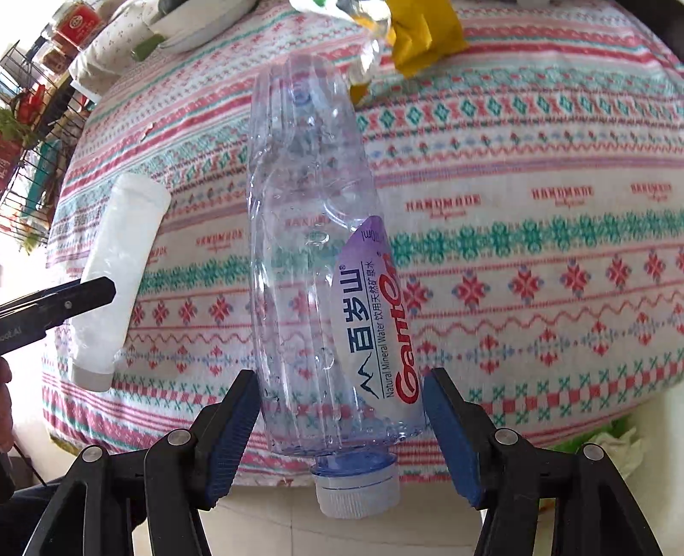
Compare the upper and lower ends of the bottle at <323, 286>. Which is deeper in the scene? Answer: the upper end
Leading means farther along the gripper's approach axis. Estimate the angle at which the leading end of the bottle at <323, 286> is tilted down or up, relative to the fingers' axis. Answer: 61 deg up
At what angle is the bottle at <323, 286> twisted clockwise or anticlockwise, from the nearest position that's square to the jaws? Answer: 10 deg anticlockwise
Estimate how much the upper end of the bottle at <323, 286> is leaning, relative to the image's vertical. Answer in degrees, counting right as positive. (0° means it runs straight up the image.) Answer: -8
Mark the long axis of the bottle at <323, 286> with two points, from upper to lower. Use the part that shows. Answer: <293, 55> and <361, 517>
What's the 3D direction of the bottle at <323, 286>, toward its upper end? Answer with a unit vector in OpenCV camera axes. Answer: (-0.16, -0.95, 0.27)
